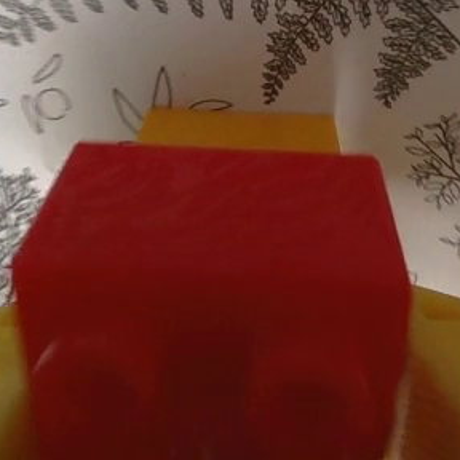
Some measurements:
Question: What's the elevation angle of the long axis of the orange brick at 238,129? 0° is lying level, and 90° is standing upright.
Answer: 1°

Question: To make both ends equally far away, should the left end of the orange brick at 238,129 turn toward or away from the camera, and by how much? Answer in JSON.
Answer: {"turn": "toward", "degrees": 3}

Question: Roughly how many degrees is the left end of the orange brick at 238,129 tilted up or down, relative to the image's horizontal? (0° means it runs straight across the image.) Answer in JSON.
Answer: {"direction": "up", "degrees": 3}

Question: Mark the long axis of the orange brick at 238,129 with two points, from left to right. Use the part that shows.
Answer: 137,125 and 340,134

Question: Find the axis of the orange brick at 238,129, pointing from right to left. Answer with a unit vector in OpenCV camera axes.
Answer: [-1.00, -0.06, 0.06]

